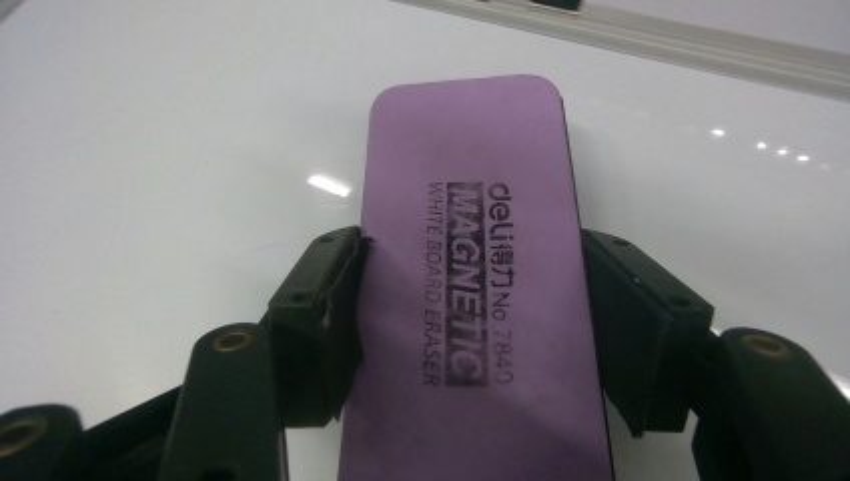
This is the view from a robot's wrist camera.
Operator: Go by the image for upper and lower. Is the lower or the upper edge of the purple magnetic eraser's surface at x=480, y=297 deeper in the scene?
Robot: The upper edge.
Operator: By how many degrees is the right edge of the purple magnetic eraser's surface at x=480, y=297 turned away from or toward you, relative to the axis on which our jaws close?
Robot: 7 degrees toward me.
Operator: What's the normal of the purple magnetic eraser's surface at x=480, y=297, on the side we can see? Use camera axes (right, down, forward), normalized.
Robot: x=-0.12, y=-0.36, z=-0.92
